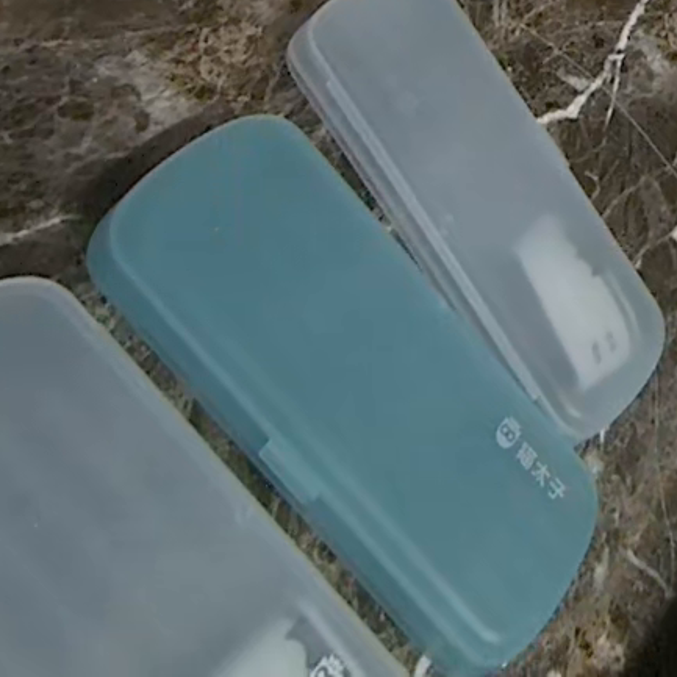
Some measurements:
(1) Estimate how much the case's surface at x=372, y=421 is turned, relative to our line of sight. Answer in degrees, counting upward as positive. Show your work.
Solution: Normal (right, down, forward): (0.44, -0.33, -0.84)
Result: 19
